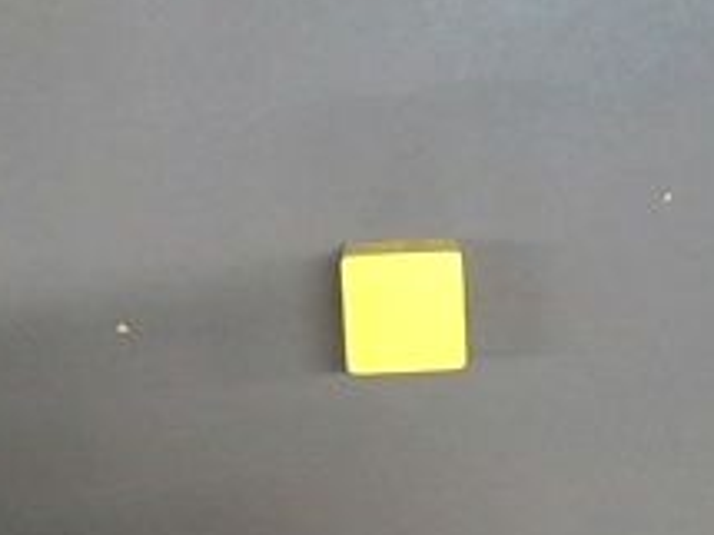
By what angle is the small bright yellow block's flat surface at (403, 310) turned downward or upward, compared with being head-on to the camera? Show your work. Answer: Normal (right, down, forward): [-0.09, 0.10, -0.99]
Result: Down by 7 deg
